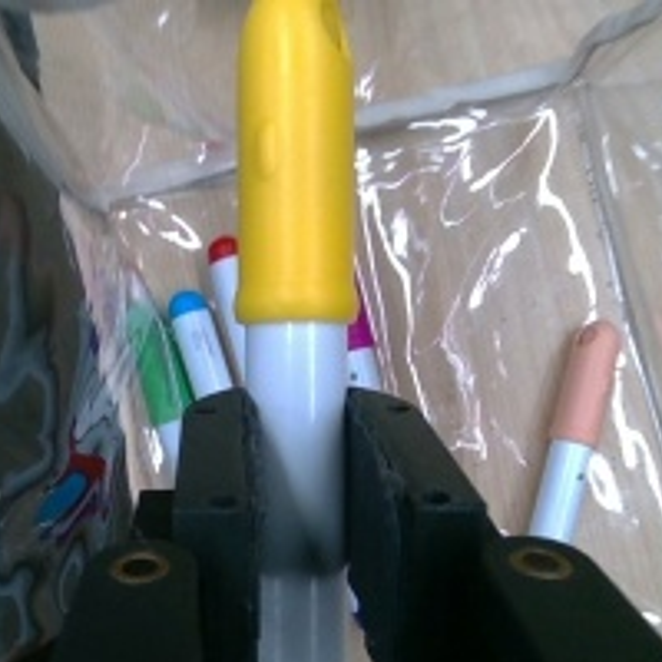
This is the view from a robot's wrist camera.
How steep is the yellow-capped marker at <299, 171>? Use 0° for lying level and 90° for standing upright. 3°
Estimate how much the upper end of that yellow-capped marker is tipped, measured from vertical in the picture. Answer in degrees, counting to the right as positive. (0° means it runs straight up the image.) 1
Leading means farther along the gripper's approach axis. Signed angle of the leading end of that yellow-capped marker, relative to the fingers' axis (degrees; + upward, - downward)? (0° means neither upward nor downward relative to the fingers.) 71
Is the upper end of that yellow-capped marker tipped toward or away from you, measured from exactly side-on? away
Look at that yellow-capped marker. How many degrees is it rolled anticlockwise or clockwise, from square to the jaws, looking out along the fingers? 0°
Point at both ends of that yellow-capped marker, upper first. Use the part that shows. <301, 0> and <298, 323>
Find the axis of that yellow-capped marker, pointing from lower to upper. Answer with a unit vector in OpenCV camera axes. x=0.01, y=-0.99, z=0.11
